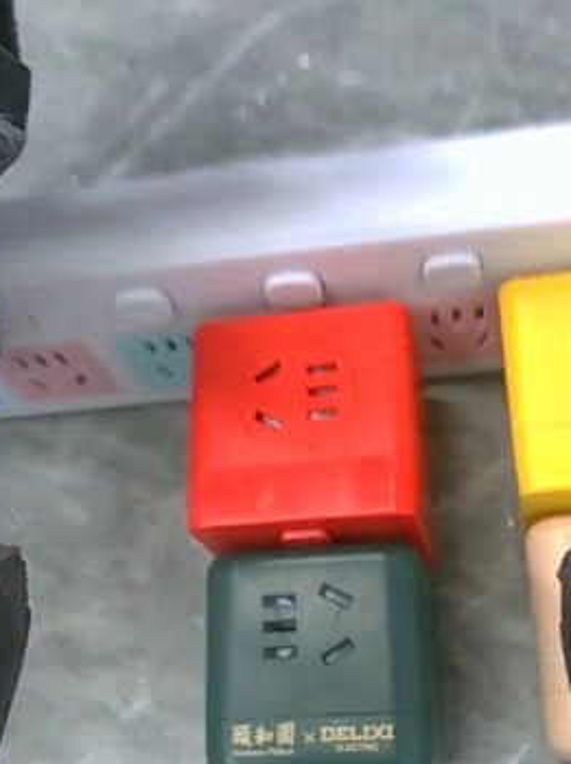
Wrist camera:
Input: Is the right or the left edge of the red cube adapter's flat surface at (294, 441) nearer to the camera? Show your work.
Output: Normal (right, down, forward): [-0.20, -0.39, -0.90]
Result: right
